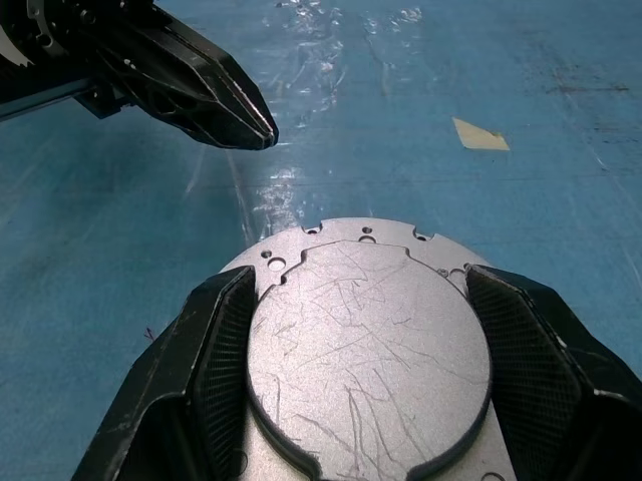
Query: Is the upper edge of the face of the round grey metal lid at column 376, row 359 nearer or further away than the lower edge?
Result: further away
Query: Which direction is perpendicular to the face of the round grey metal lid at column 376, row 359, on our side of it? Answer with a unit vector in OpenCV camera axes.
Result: (-0.02, -0.70, -0.72)
